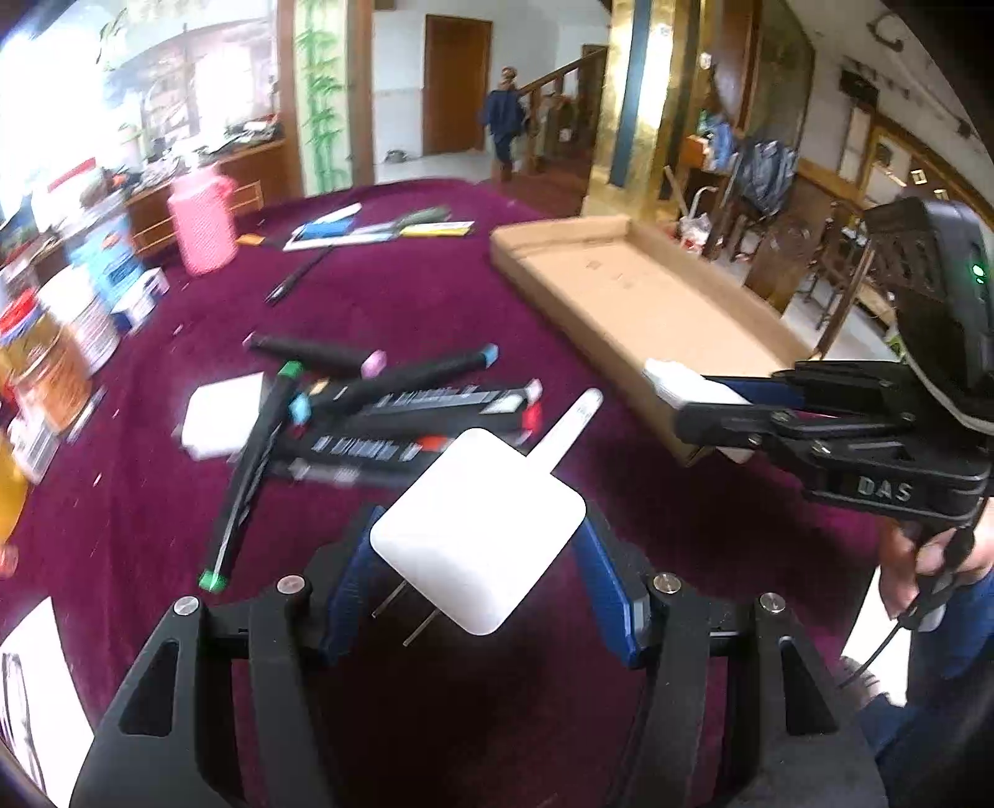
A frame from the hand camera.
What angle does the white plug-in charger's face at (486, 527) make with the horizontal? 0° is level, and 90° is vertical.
9 degrees
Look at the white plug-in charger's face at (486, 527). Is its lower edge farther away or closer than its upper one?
closer
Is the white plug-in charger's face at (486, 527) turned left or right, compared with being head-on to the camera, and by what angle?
2 degrees right
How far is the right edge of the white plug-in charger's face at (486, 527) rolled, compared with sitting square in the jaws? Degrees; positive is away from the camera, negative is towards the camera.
0
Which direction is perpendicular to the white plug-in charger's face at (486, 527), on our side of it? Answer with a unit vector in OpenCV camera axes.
(0.05, -0.57, -0.82)
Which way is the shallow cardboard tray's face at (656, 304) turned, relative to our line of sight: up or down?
up
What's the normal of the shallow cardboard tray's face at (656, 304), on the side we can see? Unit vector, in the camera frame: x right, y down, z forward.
(0.03, -0.67, -0.74)
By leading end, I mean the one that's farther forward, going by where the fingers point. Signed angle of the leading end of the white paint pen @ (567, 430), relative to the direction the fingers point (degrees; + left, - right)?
-35
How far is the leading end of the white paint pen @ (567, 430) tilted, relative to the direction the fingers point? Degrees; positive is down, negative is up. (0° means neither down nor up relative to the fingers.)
-15
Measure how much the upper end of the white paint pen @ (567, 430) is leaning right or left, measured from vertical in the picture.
38 degrees right
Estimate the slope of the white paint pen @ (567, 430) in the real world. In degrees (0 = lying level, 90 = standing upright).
13 degrees
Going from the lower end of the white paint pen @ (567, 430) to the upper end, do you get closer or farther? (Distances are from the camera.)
farther
